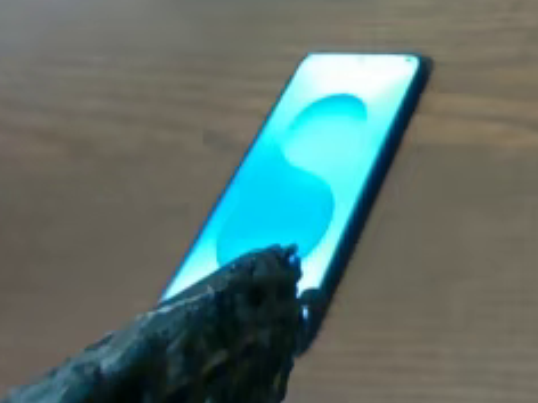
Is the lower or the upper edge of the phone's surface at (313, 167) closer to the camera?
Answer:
the lower edge
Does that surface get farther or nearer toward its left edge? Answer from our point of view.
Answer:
farther
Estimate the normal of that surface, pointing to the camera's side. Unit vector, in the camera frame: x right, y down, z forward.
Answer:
(-0.49, -0.53, -0.70)
